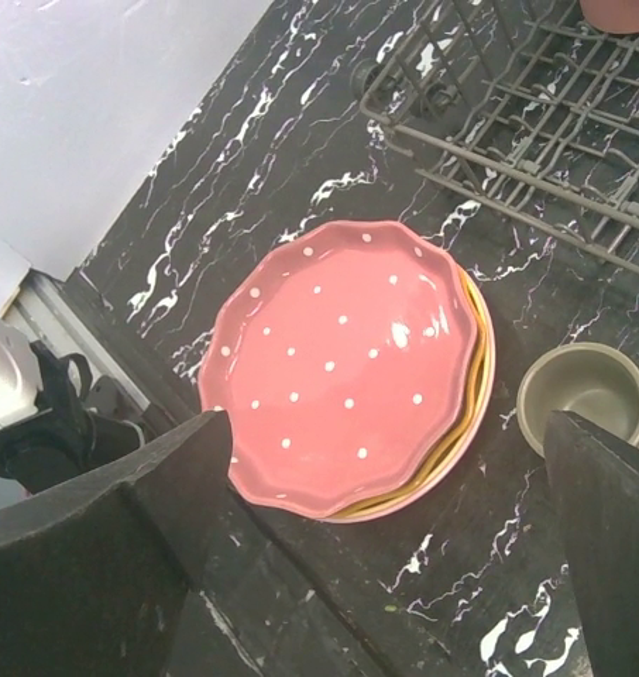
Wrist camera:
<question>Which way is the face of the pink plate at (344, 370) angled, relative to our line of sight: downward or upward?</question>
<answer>up</answer>
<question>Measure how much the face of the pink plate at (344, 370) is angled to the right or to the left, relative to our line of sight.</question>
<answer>left by 30°</answer>
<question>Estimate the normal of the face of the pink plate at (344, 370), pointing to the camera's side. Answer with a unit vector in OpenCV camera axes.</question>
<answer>[-0.50, -0.36, -0.79]</answer>
